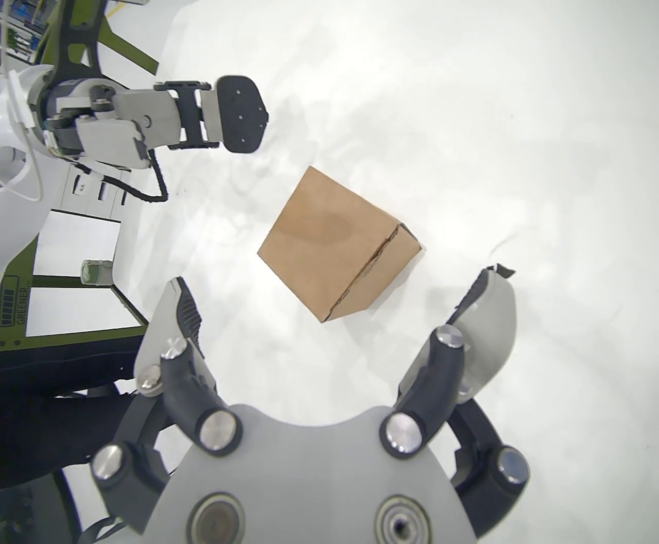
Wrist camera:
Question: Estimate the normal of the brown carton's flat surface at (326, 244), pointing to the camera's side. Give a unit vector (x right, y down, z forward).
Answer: [-0.47, -0.01, -0.88]

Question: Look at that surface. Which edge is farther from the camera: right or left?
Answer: Left

